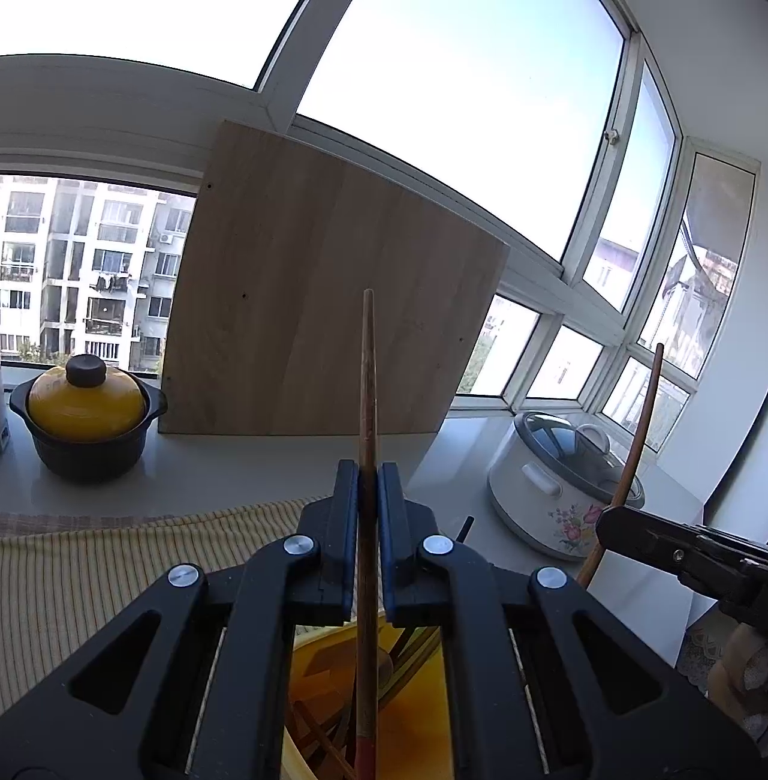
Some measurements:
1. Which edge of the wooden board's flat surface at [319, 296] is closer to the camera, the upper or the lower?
the upper edge
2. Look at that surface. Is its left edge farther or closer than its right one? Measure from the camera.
closer
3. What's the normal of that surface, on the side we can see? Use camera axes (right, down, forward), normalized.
x=0.55, y=0.45, z=-0.70
